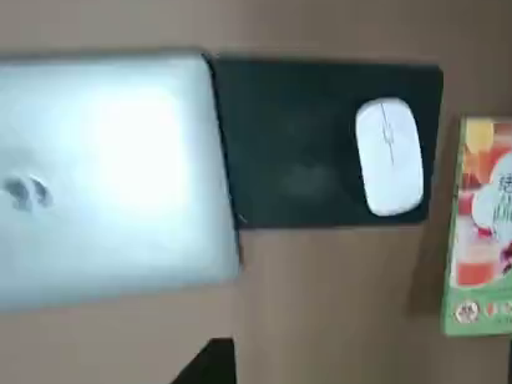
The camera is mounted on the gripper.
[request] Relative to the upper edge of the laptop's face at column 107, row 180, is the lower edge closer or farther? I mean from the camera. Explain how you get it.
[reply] Normal (right, down, forward): [0.00, 0.37, -0.93]
Result: Farther.
